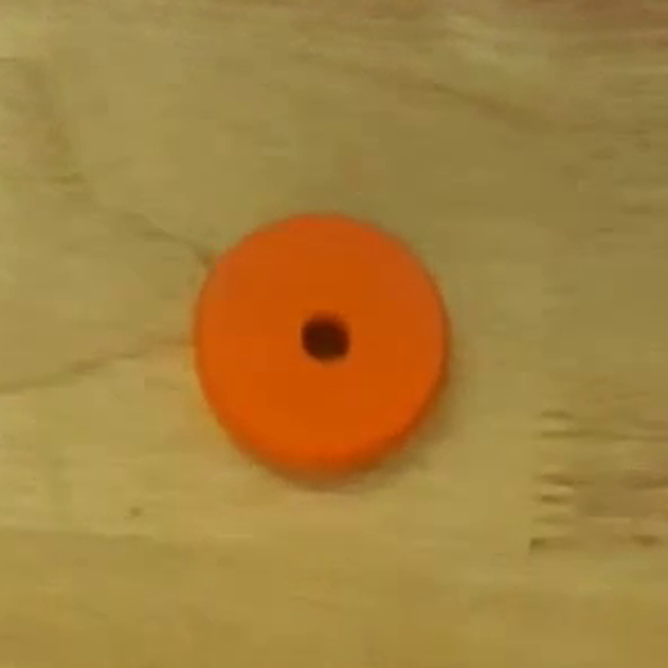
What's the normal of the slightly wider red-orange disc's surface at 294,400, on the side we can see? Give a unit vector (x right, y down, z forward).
(0.03, -0.18, -0.98)
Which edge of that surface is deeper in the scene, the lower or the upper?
Upper.
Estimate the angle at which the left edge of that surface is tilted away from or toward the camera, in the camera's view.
0°.
